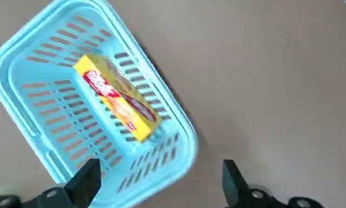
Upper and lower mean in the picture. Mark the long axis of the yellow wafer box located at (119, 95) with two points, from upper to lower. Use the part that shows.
(84, 54) and (151, 133)
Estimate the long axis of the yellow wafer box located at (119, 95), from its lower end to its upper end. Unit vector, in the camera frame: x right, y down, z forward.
[-0.65, -0.76, 0.00]
